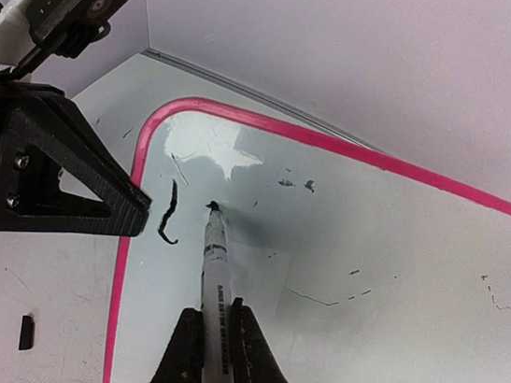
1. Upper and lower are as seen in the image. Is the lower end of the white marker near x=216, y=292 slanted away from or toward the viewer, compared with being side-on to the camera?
Toward the viewer
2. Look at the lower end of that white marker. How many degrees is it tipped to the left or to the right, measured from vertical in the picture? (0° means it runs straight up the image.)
0 degrees
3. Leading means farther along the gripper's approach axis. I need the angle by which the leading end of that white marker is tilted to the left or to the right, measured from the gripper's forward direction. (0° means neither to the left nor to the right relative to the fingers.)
0 degrees
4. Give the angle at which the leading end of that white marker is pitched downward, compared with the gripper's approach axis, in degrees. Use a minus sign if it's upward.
-1
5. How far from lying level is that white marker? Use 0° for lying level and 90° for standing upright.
22 degrees
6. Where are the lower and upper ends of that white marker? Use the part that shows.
x=216, y=382 and x=215, y=202
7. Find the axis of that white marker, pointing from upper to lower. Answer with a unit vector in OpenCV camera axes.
[0.11, 0.55, -0.83]
